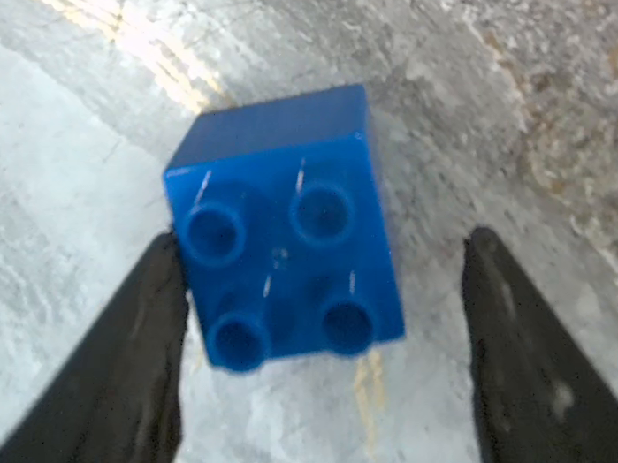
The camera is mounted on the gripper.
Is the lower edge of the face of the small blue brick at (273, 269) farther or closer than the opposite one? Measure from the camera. farther
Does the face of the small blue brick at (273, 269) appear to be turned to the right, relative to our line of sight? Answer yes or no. no
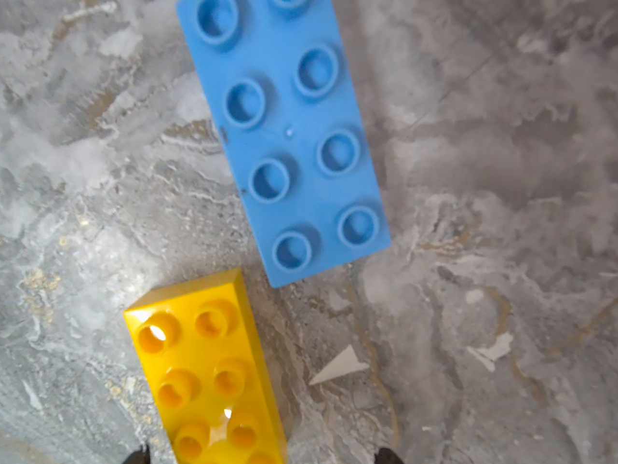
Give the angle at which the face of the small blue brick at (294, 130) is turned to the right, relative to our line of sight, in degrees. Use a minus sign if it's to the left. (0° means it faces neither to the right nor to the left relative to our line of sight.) 4
